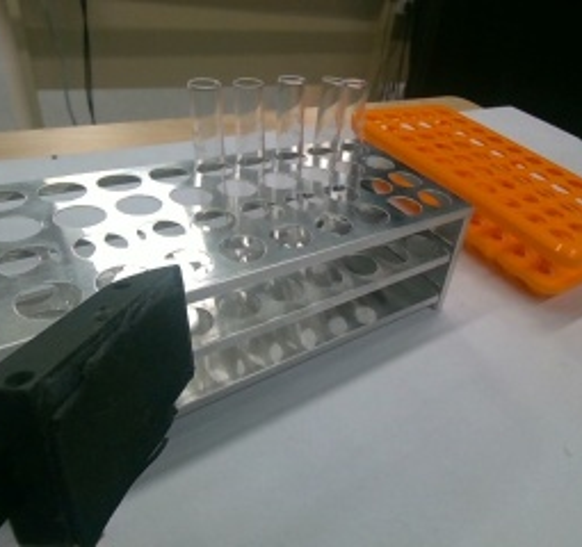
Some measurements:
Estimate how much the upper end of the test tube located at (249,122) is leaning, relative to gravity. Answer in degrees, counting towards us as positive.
0

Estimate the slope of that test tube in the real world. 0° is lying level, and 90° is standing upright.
86°.

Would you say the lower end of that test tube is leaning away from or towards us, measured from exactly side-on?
Away.

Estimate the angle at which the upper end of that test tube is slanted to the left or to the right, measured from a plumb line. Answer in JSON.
{"direction": "left", "degrees": 4}

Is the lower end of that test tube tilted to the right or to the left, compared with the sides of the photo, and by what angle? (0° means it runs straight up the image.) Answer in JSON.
{"direction": "right", "degrees": 2}

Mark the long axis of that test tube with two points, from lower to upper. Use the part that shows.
(250,165) and (247,78)

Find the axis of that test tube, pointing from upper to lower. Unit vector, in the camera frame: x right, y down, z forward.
(-0.02, 0.79, 0.61)

